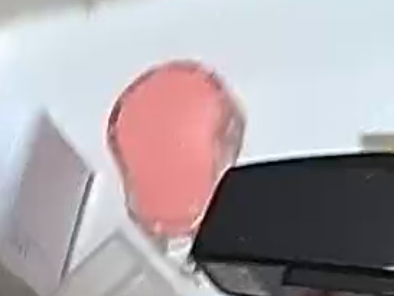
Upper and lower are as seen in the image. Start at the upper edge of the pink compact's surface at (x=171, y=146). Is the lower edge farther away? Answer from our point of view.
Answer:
No
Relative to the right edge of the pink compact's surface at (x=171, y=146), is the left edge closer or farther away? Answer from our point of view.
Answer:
Farther away
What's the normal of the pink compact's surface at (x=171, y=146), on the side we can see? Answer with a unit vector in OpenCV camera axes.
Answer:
(-0.40, -0.48, -0.78)
